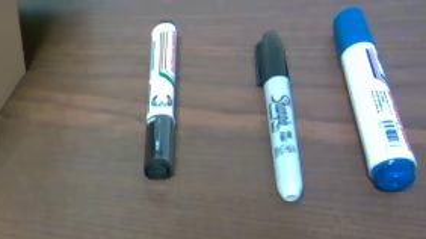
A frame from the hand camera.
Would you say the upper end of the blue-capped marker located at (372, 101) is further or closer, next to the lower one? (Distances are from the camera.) further
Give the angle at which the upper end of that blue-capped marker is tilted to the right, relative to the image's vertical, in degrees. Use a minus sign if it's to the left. -17
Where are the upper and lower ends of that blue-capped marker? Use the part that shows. (344, 9) and (400, 190)
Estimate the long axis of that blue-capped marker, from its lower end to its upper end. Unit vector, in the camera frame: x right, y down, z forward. (-0.06, -0.62, 0.78)
